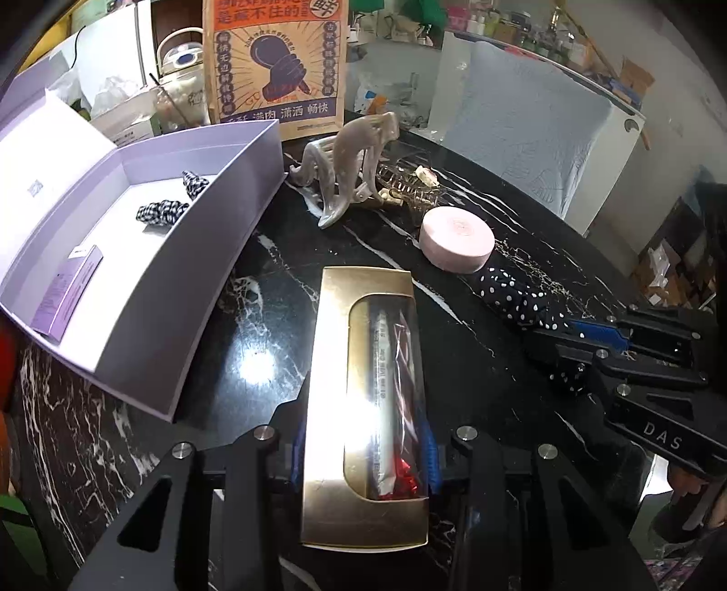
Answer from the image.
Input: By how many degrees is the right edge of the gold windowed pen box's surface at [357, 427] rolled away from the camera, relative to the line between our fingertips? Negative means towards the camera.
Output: 5
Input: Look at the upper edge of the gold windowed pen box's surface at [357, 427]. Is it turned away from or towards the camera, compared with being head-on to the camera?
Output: Away from the camera.
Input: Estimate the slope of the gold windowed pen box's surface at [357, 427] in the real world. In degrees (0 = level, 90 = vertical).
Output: 2°.
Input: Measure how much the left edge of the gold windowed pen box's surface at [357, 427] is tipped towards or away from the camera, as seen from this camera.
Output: Towards the camera by 5°.
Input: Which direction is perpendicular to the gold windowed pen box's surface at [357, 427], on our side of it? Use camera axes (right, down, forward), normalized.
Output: x=0.10, y=-0.59, z=-0.80
